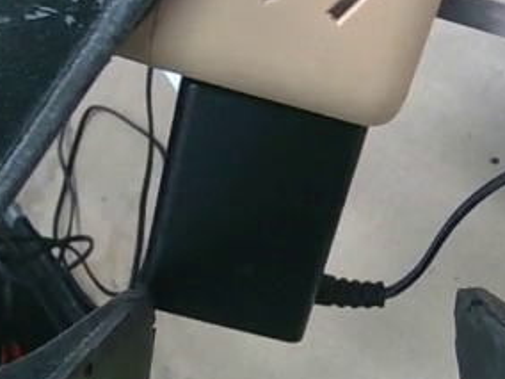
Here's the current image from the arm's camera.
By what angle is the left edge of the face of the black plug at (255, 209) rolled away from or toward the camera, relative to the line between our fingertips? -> 6° toward
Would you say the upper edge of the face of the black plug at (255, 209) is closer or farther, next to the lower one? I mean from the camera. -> closer
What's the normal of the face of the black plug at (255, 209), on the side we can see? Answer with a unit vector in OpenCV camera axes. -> [0.04, 0.34, -0.94]
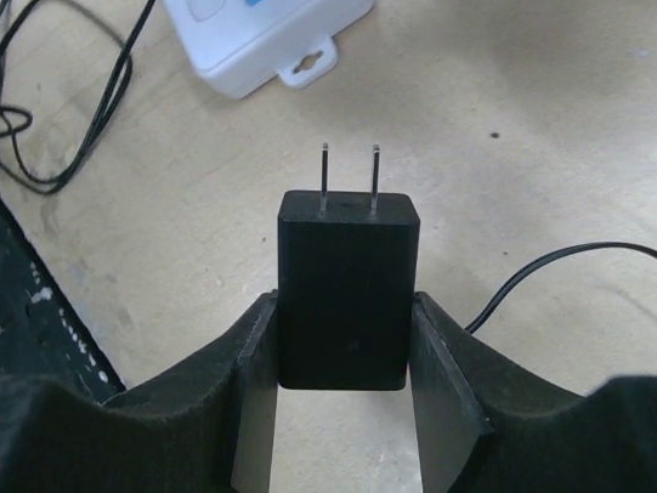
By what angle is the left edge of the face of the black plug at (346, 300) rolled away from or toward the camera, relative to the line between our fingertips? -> 2° toward
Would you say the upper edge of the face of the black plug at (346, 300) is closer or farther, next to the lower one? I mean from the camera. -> closer
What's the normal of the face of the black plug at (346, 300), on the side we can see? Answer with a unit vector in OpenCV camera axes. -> [-0.01, 0.31, -0.95]
